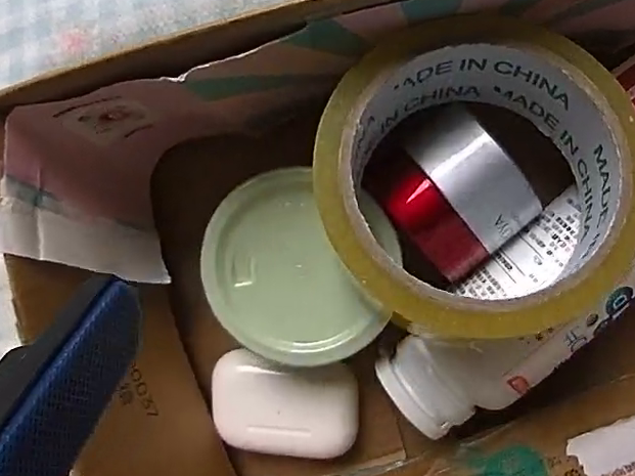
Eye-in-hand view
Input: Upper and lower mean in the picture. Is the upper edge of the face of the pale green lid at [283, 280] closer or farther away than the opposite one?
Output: Closer
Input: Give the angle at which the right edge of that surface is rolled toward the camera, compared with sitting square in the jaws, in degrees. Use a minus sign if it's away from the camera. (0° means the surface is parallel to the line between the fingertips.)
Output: 0
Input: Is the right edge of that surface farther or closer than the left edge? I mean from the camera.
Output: Closer
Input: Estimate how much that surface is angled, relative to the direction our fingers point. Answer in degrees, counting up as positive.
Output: 24
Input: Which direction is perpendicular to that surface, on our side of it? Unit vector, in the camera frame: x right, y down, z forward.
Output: x=-0.13, y=0.07, z=-0.99
